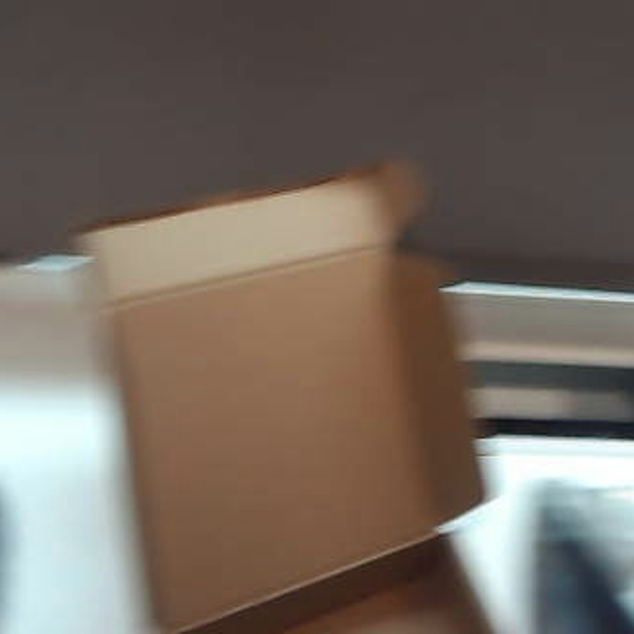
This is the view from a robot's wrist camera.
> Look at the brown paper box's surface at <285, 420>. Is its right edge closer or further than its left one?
further
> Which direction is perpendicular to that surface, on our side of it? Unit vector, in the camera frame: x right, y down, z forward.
(0.34, -0.05, -0.94)
